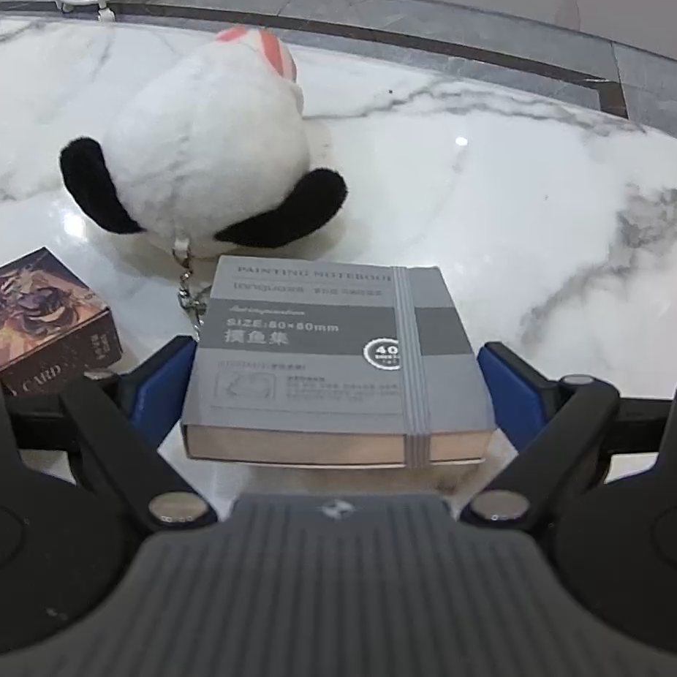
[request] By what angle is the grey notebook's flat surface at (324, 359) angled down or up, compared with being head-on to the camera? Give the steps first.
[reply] Normal (right, down, forward): (0.06, -0.74, -0.66)
Result: 46 degrees up.
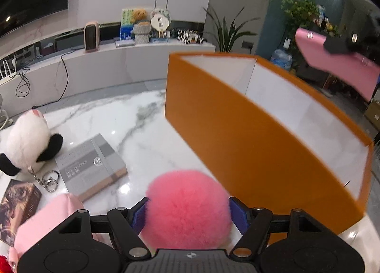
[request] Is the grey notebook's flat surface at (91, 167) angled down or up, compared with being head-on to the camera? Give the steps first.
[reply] Normal (right, down, forward): (0.12, -0.73, -0.67)
Result: Up.
